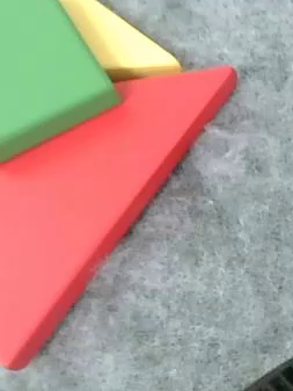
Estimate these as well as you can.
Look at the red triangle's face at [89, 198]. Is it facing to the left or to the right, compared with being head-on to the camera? left
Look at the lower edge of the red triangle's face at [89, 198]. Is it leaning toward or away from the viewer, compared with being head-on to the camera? toward
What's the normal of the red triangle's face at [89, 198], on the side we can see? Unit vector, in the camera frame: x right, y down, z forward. (-0.24, -0.30, -0.92)
